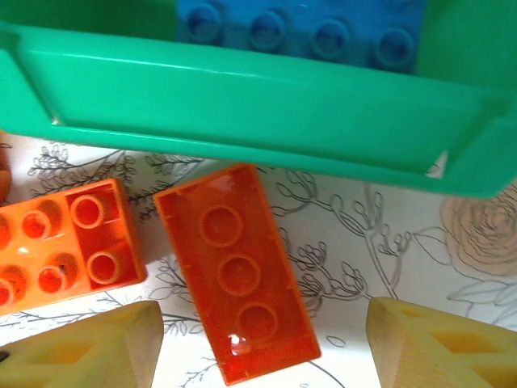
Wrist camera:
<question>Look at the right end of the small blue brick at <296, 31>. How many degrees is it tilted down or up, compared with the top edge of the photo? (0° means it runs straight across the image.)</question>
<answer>5 degrees down.</answer>
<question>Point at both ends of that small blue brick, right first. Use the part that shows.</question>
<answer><420, 43> and <176, 21></answer>
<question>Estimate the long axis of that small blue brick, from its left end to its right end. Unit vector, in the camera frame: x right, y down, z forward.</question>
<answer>[0.99, 0.11, -0.04]</answer>
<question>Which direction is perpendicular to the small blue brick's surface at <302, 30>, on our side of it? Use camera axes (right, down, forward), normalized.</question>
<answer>[-0.05, 0.15, -0.99]</answer>
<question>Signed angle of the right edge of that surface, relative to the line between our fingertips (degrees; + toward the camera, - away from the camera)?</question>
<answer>3</answer>
